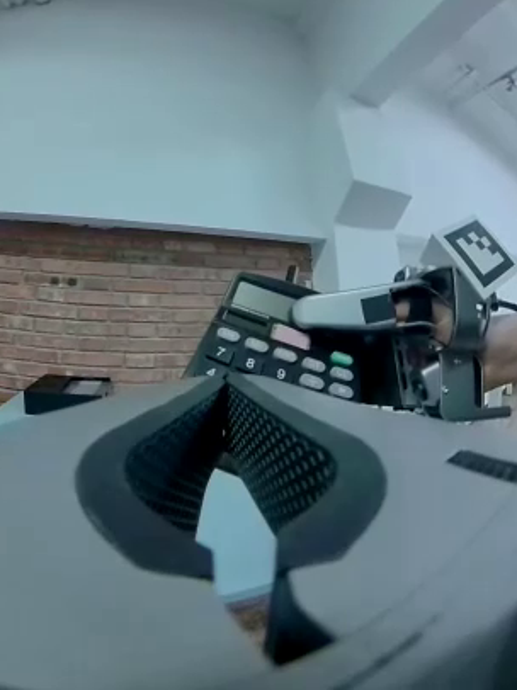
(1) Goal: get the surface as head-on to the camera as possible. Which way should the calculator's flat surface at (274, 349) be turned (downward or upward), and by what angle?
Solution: turn it downward by 26°
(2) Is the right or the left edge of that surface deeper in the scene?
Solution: the right edge
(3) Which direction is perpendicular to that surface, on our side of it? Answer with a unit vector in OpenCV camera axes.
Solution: (0.25, -0.44, -0.87)
